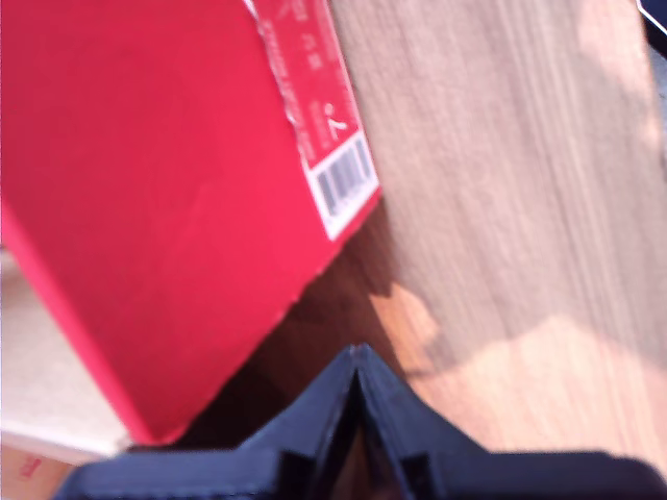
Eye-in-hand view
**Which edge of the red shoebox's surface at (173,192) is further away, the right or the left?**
Right.

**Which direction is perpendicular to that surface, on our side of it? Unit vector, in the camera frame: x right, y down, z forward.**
[0.85, -0.04, -0.53]

